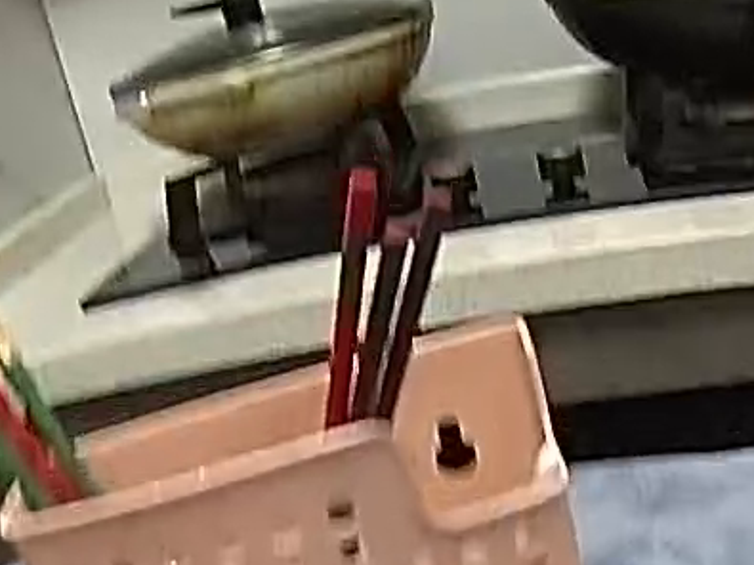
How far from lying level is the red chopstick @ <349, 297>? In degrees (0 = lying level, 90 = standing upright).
68°.
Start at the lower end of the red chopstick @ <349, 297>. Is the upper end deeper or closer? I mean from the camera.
Closer.
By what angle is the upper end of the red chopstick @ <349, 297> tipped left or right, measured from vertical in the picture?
6° right.
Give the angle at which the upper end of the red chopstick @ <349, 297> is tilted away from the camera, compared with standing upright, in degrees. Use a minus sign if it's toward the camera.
-11
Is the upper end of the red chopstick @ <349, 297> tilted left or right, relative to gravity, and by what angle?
20° right.
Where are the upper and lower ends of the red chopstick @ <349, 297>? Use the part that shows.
<364, 166> and <335, 429>
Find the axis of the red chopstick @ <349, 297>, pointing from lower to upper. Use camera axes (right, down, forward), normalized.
(0.11, -0.91, -0.40)
